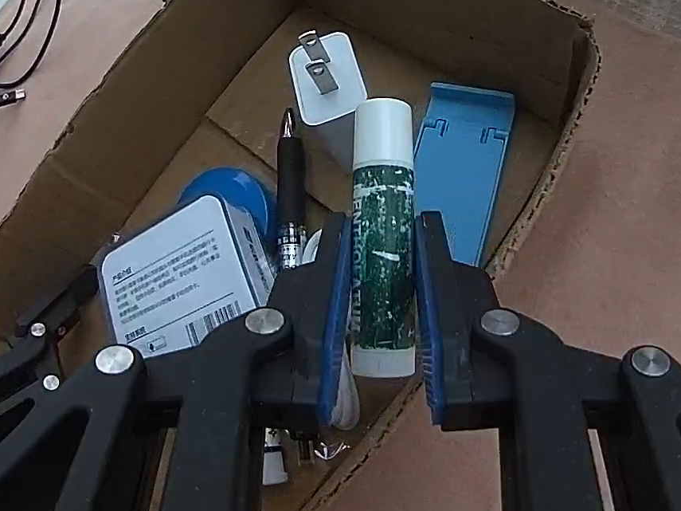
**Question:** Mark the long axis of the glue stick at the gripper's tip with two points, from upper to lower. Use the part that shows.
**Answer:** (383, 98) and (383, 377)

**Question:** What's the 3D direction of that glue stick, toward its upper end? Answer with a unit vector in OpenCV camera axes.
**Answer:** [0.02, -0.99, 0.14]

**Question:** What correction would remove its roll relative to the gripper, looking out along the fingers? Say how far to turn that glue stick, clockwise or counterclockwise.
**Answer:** 0°

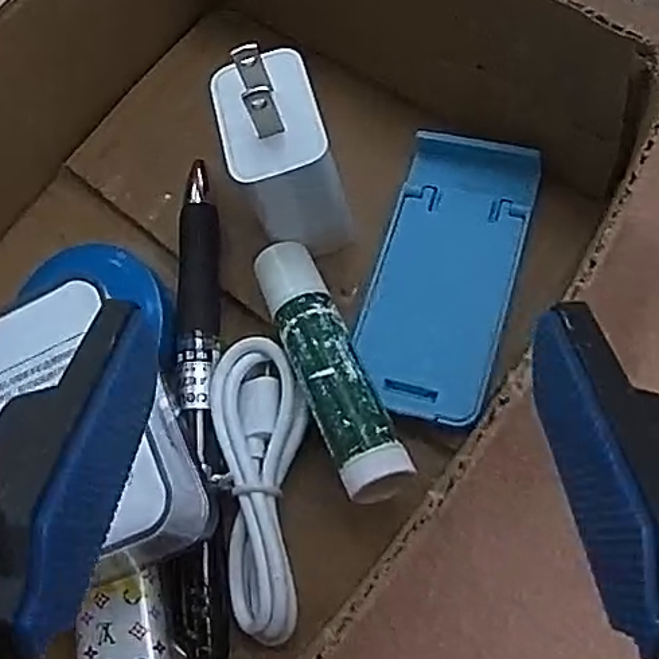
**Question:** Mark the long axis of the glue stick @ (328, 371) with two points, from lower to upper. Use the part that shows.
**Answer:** (387, 497) and (271, 244)

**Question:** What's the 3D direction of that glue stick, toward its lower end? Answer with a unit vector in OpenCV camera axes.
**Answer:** [0.36, 0.78, -0.51]

